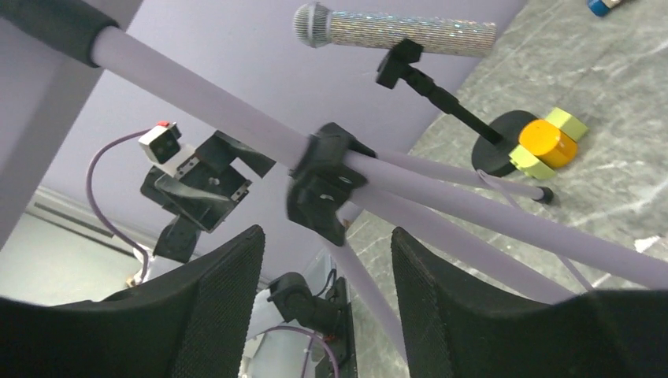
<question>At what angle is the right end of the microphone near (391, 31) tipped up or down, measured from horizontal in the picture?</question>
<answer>down by 5°</answer>
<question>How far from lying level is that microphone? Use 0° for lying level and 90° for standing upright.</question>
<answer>57°</answer>
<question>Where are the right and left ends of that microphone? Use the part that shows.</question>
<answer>(495, 40) and (293, 24)</answer>
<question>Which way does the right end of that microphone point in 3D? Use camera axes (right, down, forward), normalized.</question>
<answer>[0.98, 0.14, -0.15]</answer>
